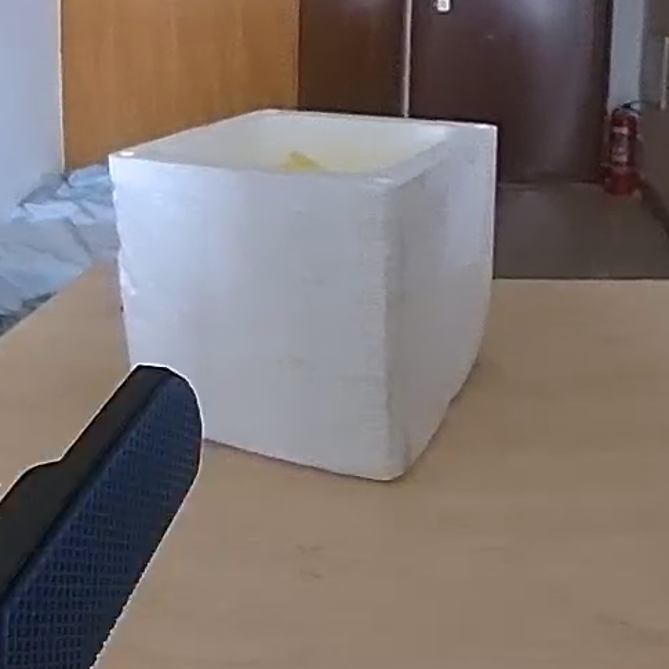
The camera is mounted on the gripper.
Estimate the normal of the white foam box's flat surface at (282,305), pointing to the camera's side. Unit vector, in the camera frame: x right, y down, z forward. x=-0.45, y=0.36, z=-0.82
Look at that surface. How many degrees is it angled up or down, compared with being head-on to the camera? Down by 22°
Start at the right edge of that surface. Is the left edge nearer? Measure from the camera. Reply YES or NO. NO
